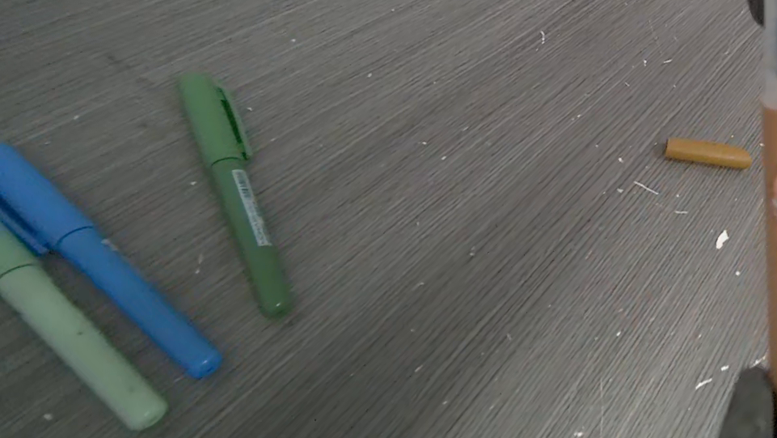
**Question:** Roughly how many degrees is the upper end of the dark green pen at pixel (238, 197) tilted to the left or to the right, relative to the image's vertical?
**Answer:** 18° left

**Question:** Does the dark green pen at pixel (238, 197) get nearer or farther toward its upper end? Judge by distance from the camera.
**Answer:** farther

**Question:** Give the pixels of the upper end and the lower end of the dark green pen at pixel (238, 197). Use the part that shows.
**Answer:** (198, 72) and (278, 317)

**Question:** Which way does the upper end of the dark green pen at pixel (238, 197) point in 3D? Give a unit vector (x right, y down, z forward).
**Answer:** (-0.34, -0.78, 0.52)

